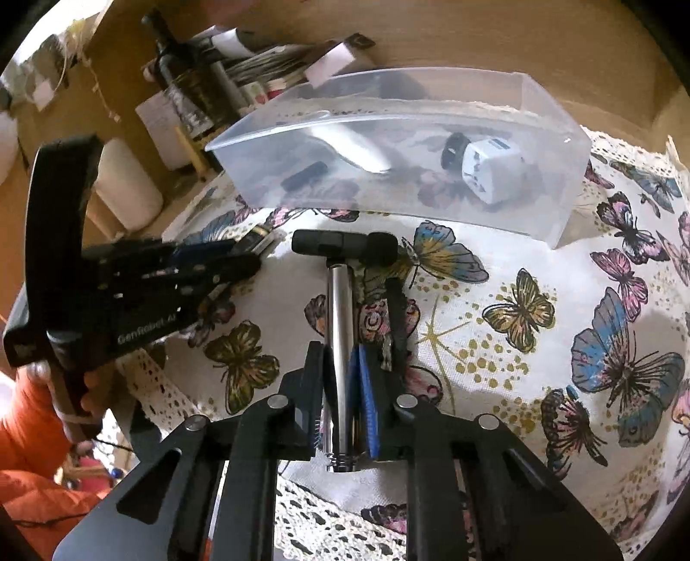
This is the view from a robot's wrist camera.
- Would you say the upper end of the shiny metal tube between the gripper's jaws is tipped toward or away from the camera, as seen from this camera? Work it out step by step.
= Ends: upper (339, 263); lower (338, 471)
Axis, lower to upper (right, down, forward): x=-0.01, y=-0.81, z=0.58
Result: away
